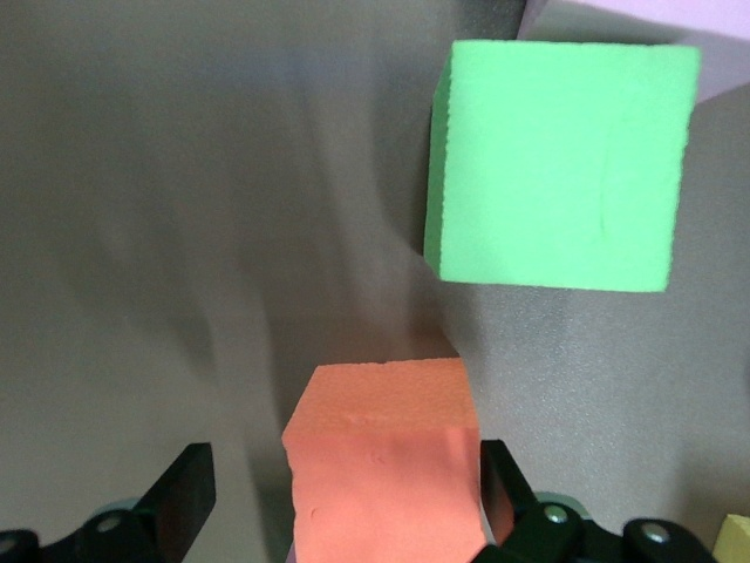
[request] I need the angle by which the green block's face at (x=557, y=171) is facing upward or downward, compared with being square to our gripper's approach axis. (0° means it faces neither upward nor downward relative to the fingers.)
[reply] 1 degree downward
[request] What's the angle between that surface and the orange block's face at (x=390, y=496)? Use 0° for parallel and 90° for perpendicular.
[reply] 2 degrees
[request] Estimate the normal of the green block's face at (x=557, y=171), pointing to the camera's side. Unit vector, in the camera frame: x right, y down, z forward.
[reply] (-0.06, 0.13, -0.99)
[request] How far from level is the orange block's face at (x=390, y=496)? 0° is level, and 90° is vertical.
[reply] 3 degrees
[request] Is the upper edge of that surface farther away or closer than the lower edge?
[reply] closer
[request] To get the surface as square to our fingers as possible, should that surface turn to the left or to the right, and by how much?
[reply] turn it 4 degrees to the right
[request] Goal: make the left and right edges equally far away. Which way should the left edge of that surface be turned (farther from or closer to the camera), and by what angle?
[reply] turn it 2 degrees closer to the camera
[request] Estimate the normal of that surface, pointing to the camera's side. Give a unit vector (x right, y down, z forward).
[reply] (-0.06, 0.10, -0.99)
